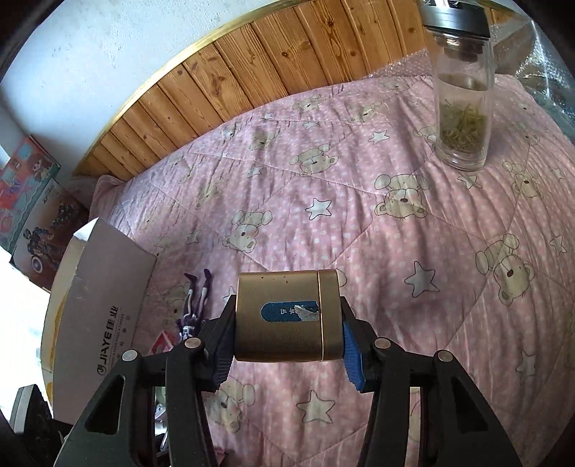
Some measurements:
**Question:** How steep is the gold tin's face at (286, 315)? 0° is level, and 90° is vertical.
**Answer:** 18 degrees

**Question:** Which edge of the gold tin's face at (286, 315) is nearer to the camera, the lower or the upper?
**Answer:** lower

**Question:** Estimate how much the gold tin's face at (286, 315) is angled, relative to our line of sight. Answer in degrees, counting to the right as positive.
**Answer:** -5

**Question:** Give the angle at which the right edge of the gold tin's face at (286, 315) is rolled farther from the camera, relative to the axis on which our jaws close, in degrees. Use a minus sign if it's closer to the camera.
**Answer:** -5

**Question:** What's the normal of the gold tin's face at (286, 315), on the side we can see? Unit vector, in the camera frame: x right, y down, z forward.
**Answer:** x=-0.08, y=-0.56, z=-0.82

